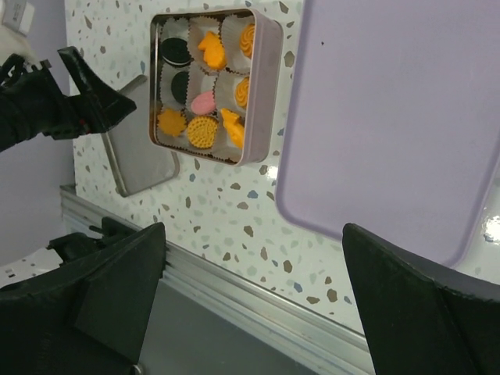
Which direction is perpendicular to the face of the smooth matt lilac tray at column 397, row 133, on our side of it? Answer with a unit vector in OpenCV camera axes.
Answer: x=-0.57, y=0.17, z=-0.80
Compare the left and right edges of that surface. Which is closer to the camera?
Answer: right
